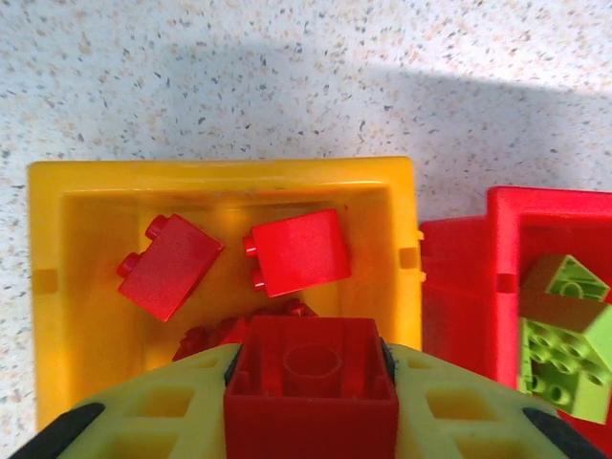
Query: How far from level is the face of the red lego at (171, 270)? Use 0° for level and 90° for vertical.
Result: 3 degrees.
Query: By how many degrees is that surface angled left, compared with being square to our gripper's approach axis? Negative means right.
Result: -13
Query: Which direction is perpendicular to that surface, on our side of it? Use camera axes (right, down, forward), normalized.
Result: (0.18, -0.08, -0.98)
